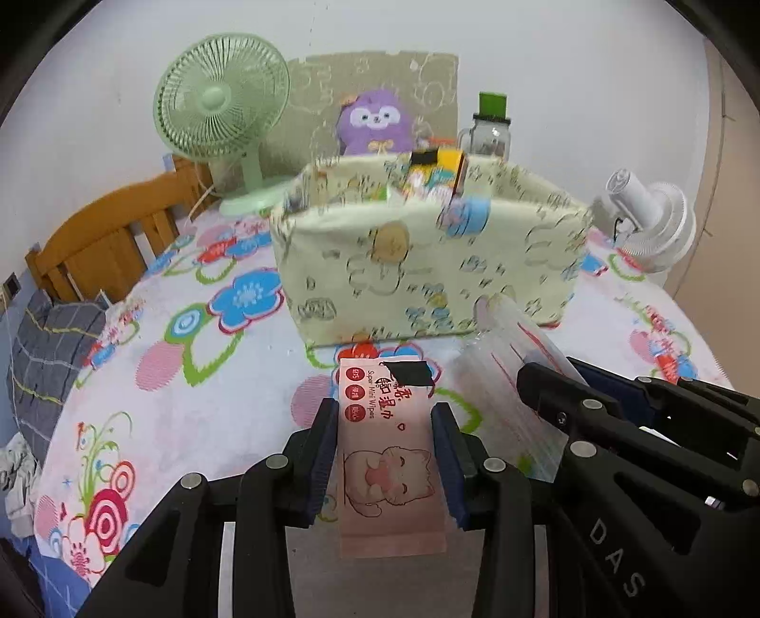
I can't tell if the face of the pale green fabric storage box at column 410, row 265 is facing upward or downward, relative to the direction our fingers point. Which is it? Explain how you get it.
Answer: Normal (right, down, forward): (0.10, 0.66, -0.75)
Fingers: (0.00, -0.19, 0.98)
Result: down
